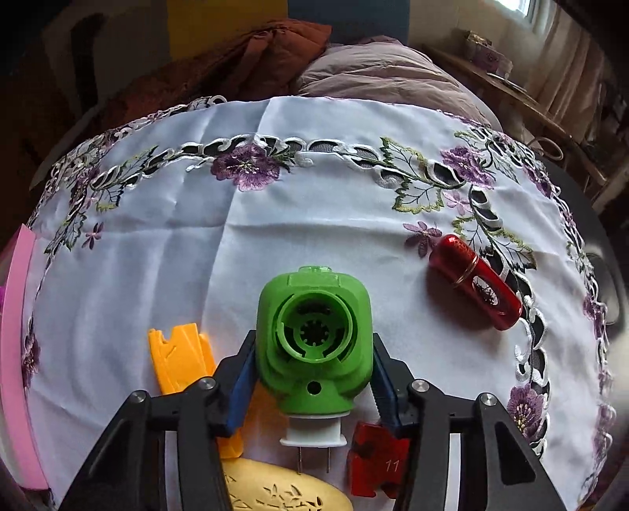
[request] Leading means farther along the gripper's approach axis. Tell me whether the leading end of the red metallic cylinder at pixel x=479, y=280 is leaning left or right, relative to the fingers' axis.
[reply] Left.
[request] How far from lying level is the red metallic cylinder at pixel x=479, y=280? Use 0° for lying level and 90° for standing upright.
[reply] 0°.
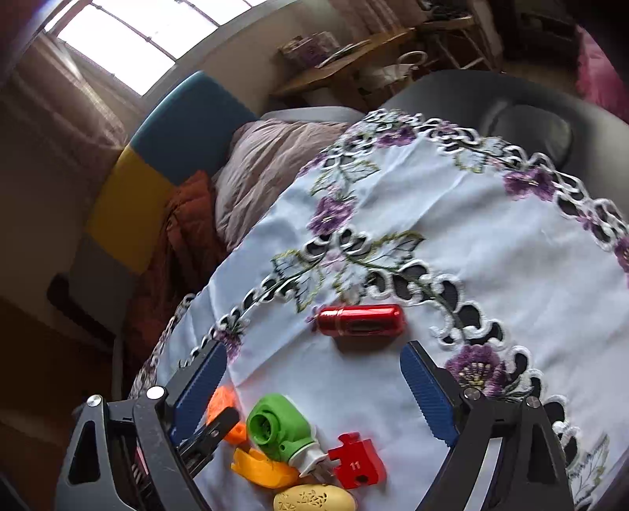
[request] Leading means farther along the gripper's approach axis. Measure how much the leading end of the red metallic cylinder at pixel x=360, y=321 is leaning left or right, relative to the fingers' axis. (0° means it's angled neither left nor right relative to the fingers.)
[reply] Left by 60°.
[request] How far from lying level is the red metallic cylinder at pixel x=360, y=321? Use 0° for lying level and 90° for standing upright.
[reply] 3°.
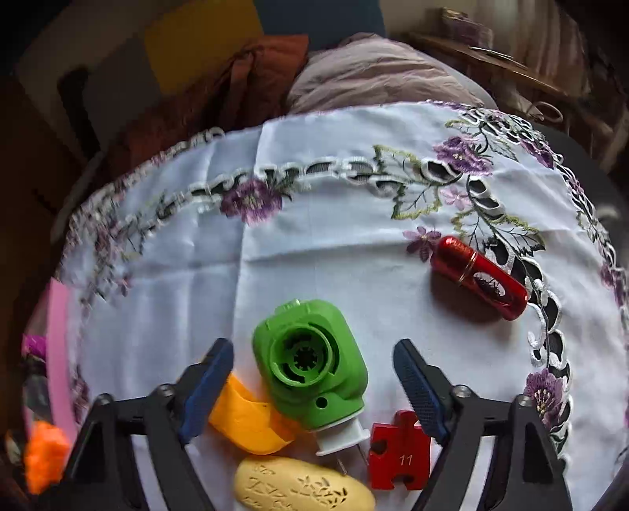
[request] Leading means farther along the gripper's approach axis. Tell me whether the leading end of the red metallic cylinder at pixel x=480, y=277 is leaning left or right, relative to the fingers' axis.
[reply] Left.
